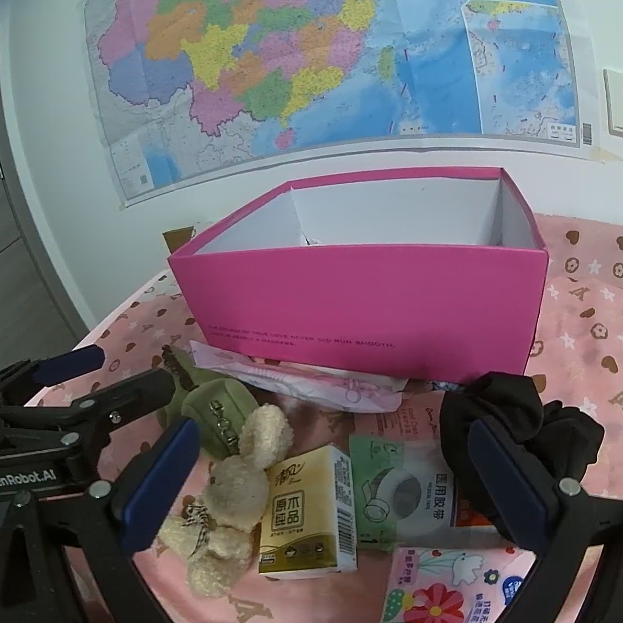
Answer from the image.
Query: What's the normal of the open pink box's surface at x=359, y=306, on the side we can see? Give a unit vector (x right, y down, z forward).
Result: [-0.42, 0.60, -0.68]
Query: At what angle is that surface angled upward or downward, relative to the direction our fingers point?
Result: 29° down
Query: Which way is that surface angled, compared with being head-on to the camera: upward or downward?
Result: down
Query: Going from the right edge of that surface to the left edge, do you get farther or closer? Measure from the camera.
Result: farther
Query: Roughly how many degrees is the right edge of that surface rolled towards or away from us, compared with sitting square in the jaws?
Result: 22° towards
